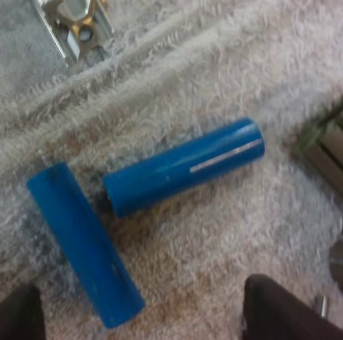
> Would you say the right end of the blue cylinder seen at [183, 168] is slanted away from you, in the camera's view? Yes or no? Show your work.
Ends: right [261, 133]; left [109, 200]
Axis, left to right (right, down, forward): x=0.90, y=-0.40, z=0.17
Result: yes
